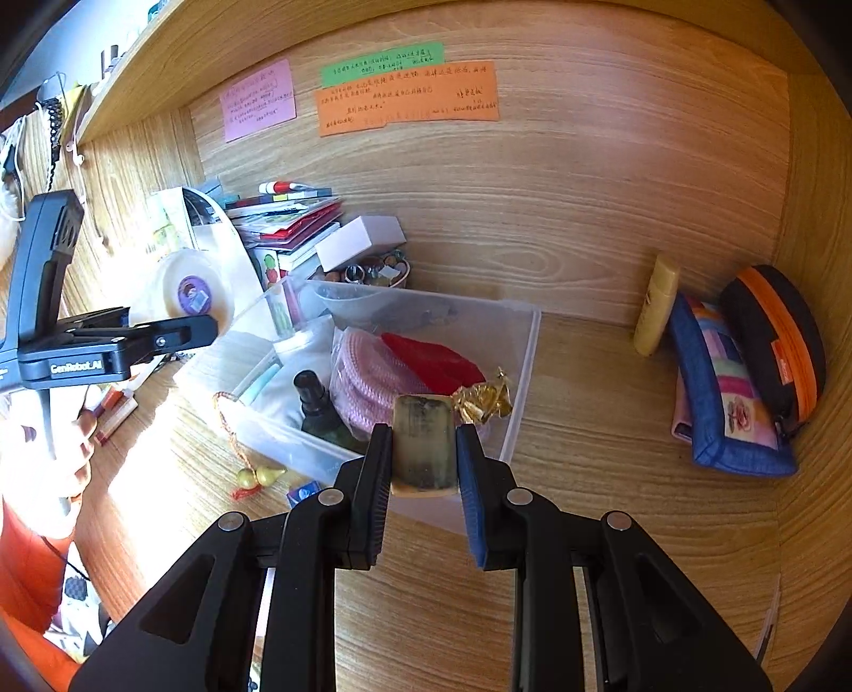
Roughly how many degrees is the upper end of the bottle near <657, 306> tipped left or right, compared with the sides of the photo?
17° right
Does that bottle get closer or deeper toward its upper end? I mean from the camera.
closer
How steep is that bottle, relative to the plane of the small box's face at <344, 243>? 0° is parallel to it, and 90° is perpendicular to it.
15°
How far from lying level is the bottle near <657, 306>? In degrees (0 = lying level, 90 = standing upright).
89°
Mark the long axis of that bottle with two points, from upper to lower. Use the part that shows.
<670, 257> and <640, 354>
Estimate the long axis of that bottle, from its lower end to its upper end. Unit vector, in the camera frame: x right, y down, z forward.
x=-0.10, y=-0.77, z=-0.63
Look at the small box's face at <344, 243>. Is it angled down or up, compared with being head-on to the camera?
down
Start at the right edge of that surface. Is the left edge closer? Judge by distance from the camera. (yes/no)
no
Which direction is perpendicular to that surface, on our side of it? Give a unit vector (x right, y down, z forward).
x=-0.40, y=0.39, z=-0.83
